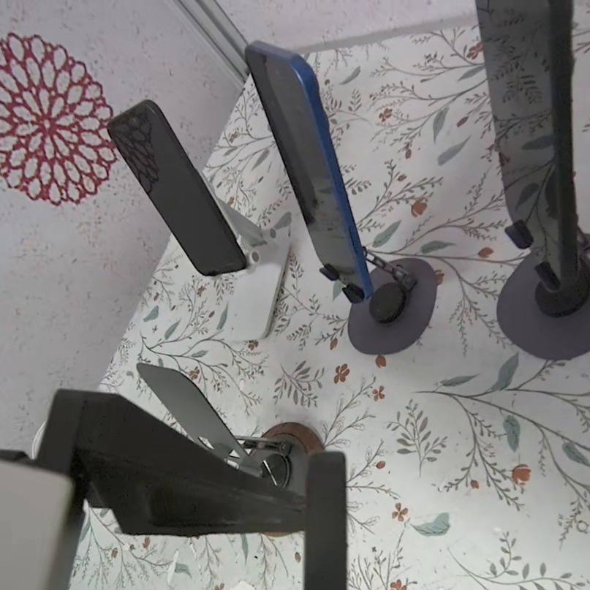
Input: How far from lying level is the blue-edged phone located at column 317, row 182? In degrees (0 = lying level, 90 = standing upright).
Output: 67 degrees
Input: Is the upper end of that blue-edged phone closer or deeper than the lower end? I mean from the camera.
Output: closer
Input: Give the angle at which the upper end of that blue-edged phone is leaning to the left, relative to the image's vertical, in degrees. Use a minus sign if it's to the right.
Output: 18
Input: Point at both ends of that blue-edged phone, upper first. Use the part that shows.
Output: column 269, row 34 and column 357, row 303
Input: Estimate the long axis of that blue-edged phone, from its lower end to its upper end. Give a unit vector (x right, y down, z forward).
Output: x=-0.36, y=-0.75, z=-0.56
